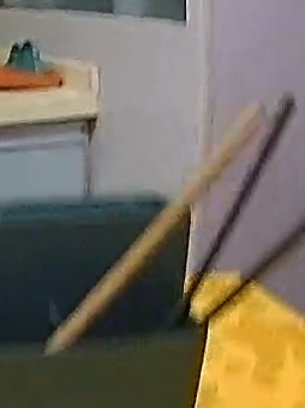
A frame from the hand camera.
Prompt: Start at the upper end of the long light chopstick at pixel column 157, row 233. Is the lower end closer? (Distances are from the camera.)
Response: no

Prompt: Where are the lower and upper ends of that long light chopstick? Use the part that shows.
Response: column 48, row 355 and column 261, row 108

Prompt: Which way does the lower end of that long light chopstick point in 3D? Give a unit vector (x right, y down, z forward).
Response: [-0.65, 0.74, 0.16]

